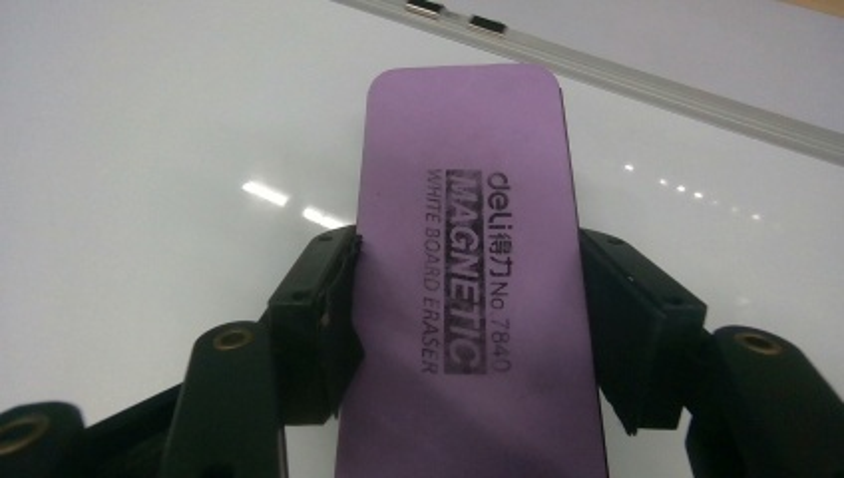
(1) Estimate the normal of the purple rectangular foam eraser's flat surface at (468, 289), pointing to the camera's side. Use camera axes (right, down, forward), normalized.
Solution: [-0.09, -0.32, -0.94]
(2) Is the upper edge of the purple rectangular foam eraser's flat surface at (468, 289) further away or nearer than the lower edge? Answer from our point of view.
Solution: Further away.
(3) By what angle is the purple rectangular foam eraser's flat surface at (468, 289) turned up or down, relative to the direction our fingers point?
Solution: 37° up.
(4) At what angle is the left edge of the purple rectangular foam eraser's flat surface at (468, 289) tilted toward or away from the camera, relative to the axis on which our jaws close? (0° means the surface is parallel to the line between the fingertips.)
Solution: 6° away.
